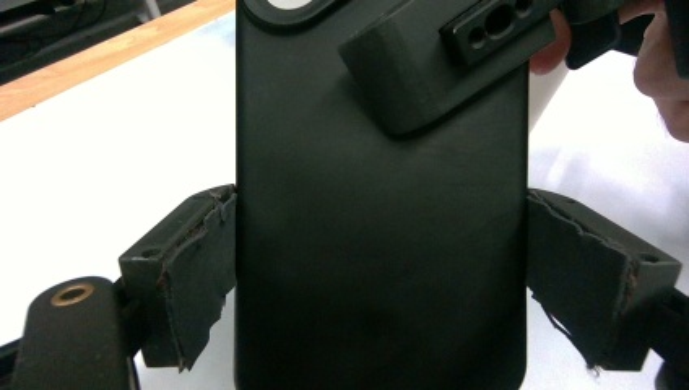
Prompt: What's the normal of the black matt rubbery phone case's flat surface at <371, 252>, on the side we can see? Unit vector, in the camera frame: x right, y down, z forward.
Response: x=0.03, y=-0.05, z=-1.00

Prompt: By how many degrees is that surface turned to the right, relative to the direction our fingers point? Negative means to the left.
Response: 2

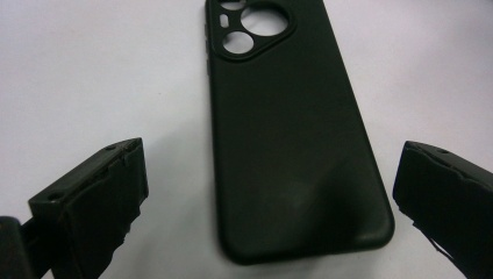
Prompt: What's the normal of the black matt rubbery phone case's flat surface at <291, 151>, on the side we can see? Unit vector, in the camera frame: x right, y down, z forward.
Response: x=0.03, y=-0.38, z=-0.92

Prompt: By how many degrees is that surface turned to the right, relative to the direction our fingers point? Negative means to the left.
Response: 2

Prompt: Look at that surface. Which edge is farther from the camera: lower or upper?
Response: upper

